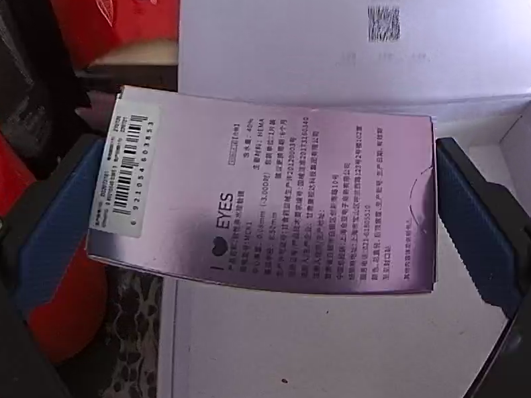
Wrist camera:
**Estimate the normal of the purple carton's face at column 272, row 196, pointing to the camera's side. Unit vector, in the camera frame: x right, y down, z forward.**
[0.02, -0.14, -0.99]

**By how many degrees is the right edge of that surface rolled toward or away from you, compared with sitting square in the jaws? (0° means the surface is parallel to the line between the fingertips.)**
0°.

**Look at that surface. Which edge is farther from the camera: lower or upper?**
Upper.

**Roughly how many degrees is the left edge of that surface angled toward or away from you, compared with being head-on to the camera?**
Toward by 2°.

